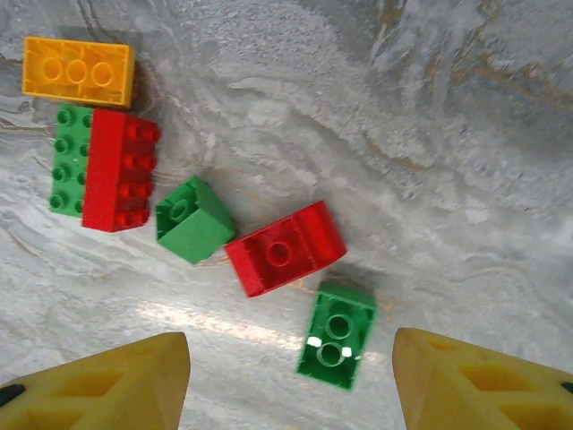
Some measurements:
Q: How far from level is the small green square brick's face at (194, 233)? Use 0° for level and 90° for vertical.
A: 43 degrees
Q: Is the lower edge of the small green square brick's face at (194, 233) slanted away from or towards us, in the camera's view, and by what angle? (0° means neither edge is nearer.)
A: away by 39 degrees
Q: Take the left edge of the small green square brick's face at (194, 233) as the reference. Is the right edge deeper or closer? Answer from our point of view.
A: deeper
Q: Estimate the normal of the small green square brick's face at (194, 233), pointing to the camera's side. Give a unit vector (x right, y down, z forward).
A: (0.32, 0.59, -0.74)
